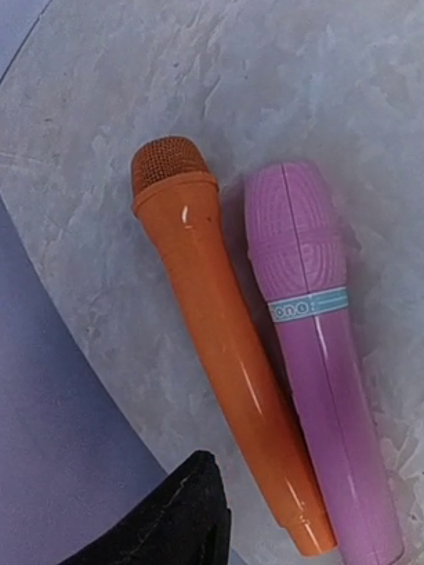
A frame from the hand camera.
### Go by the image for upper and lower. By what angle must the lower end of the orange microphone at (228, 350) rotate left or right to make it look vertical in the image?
turn it 21° left

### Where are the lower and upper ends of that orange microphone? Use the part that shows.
(320, 554) and (162, 138)

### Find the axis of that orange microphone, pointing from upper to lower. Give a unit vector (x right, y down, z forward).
x=0.32, y=0.93, z=-0.16

